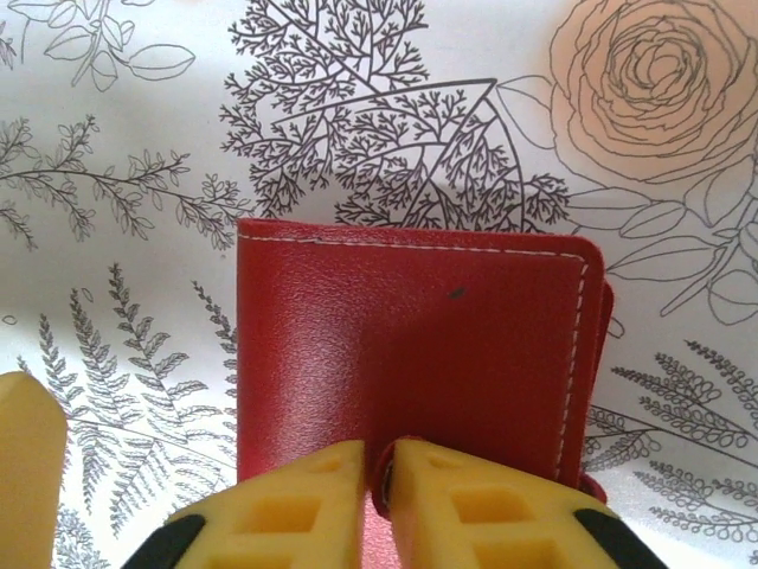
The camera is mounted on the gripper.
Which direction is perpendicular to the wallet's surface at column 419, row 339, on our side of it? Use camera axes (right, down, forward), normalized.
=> x=-0.28, y=0.17, z=-0.95
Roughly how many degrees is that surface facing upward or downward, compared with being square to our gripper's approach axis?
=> 15 degrees upward
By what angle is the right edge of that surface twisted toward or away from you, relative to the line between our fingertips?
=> 16 degrees toward me
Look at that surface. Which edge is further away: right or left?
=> The left edge
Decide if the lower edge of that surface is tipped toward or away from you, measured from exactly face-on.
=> Away from me
